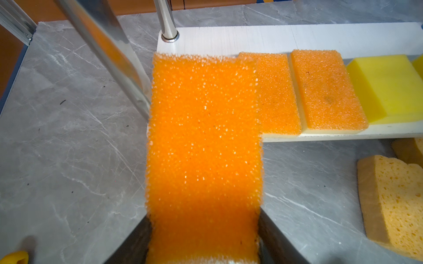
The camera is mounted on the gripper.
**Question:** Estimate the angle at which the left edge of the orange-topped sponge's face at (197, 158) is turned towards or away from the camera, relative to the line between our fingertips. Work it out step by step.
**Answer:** Normal (right, down, forward): (0.09, -0.11, -0.99)
Line between the fingertips: (1.00, 0.00, 0.05)
Result: Towards the camera by 3°.

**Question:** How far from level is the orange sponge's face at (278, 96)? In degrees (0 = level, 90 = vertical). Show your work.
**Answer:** Normal (right, down, forward): (0.03, -0.36, -0.93)
Up: (0.03, -0.37, -0.93)
Result: 1°.

